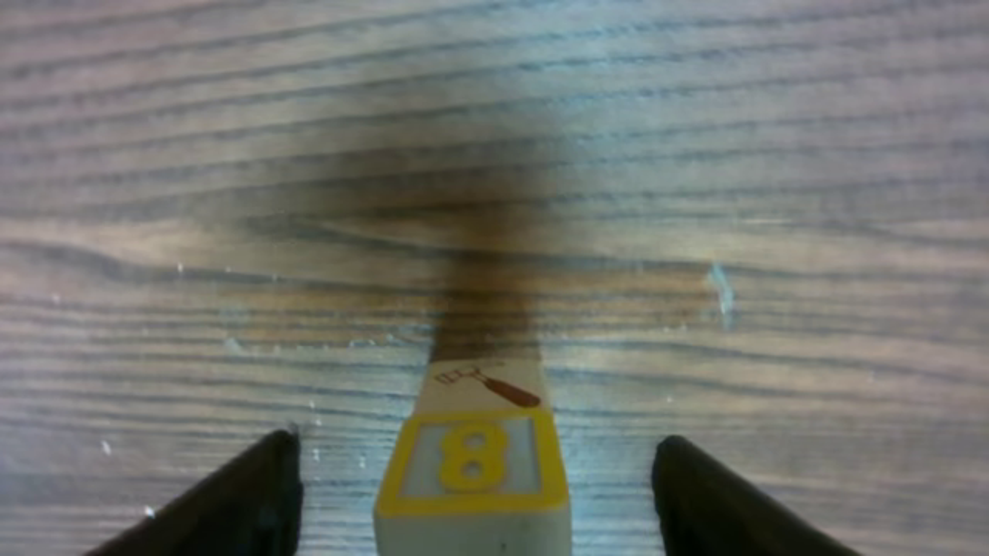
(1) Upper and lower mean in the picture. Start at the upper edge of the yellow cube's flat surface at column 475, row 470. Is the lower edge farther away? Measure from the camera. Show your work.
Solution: Normal (right, down, forward): (-0.05, -0.95, -0.31)
Result: no
